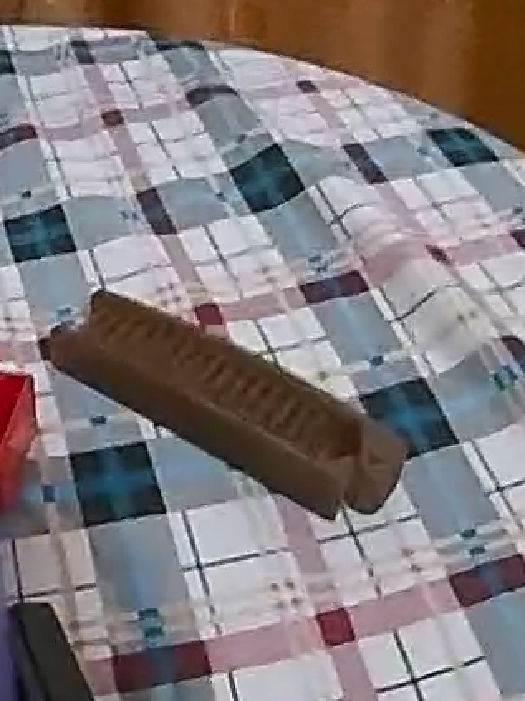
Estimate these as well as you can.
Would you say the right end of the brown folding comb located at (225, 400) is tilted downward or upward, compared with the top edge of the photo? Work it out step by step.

Ends: right (388, 495); left (58, 309)
Result: down

